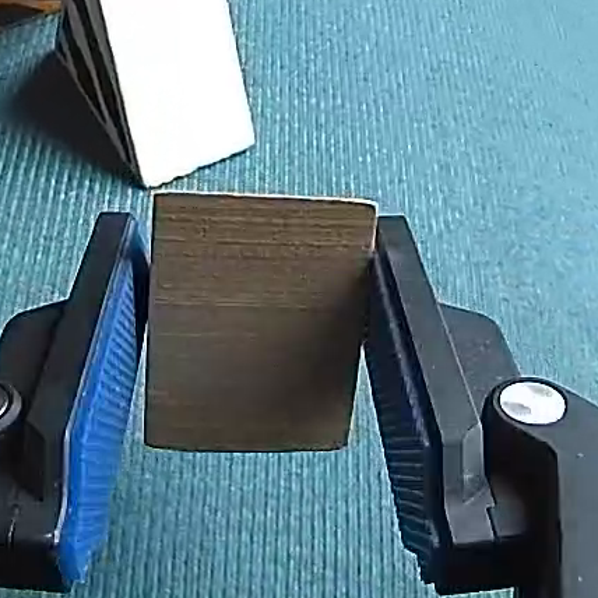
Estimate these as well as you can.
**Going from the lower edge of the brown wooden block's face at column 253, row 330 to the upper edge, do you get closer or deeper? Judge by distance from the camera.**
closer

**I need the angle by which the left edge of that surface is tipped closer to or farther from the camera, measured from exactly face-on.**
closer by 3 deg

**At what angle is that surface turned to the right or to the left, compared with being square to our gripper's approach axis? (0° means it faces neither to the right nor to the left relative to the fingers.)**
right by 1 deg

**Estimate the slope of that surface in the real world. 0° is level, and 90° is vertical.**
51 deg

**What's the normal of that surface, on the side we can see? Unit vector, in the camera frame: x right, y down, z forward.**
(0.09, 0.40, -0.91)

